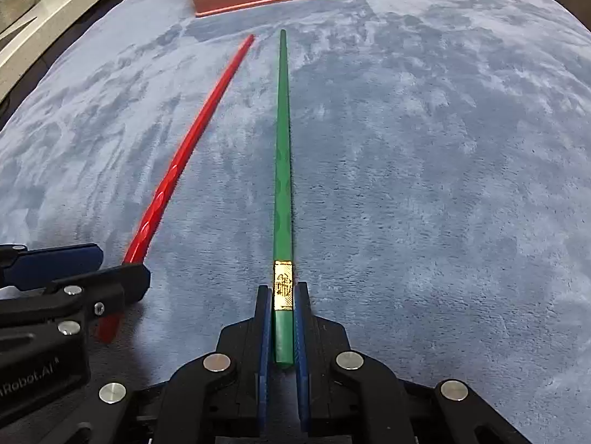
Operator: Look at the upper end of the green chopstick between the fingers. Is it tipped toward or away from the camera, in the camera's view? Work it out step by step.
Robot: Ends: upper (283, 29); lower (283, 367)
Axis, lower to upper (right, down, forward): (-0.02, -0.83, 0.55)
Result: Away from the camera
